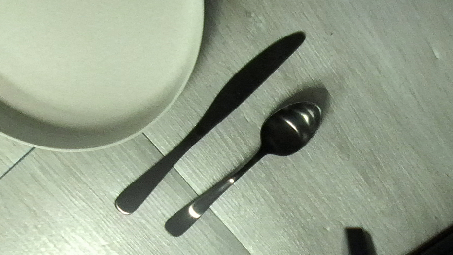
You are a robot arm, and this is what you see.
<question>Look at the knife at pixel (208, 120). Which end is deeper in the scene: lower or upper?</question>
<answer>The lower end.</answer>
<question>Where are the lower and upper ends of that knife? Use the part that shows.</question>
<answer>(119, 210) and (300, 28)</answer>
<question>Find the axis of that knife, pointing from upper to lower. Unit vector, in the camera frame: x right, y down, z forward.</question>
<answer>(-0.70, 0.68, 0.22)</answer>
